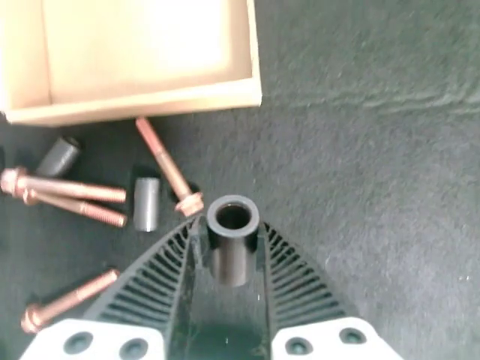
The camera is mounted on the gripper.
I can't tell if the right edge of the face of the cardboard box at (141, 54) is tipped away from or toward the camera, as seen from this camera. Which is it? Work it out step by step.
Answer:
Normal (right, down, forward): (-0.13, 0.01, -0.99)
Result: toward the camera
